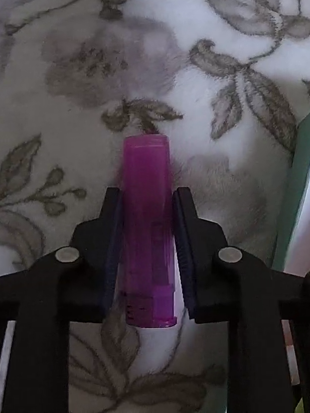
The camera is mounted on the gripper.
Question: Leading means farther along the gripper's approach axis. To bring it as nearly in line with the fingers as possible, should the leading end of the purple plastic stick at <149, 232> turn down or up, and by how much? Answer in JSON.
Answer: {"turn": "down", "degrees": 57}

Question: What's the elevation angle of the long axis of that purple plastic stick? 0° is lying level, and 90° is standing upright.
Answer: 2 degrees

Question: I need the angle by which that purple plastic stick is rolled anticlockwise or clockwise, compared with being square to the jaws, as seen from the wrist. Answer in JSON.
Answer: {"direction": "anticlockwise", "degrees": 2}

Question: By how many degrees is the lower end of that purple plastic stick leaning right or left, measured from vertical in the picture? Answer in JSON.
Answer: {"direction": "right", "degrees": 2}

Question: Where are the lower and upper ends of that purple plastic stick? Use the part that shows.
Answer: <152, 328> and <145, 135>

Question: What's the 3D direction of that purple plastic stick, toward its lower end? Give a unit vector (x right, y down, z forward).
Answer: x=0.04, y=1.00, z=-0.02

